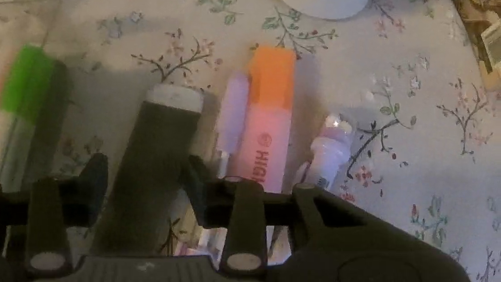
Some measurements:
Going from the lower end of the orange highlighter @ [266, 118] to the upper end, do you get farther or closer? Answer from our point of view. Farther
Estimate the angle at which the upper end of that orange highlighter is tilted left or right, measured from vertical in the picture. 7 degrees right
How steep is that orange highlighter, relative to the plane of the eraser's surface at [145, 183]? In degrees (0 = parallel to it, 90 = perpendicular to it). 2 degrees
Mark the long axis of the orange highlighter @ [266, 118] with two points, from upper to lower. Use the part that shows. [273, 46] and [255, 190]
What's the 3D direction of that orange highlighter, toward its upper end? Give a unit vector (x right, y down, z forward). [0.14, -0.93, 0.35]
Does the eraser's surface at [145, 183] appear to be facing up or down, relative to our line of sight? Up
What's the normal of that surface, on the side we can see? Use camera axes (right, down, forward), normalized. [0.04, -0.32, -0.95]
